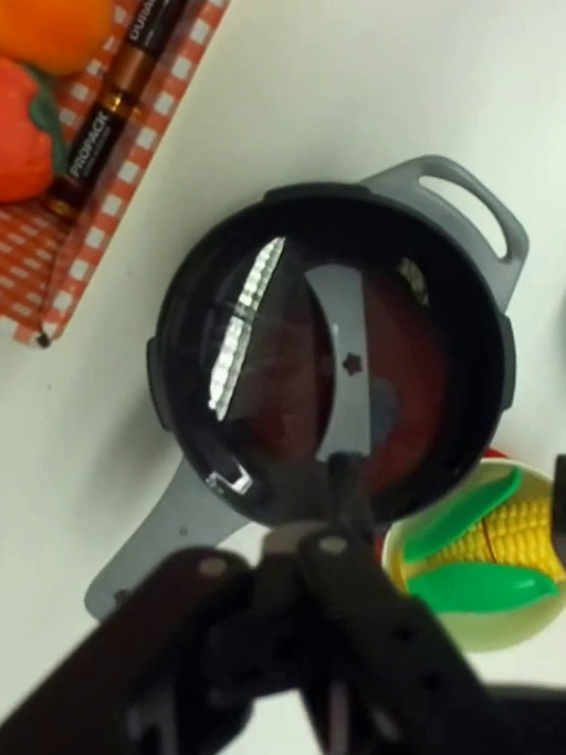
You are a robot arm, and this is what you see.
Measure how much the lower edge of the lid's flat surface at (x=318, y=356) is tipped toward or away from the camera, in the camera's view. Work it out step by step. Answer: Normal (right, down, forward): x=-0.03, y=0.18, z=-0.98
Result: 9 degrees away from the camera
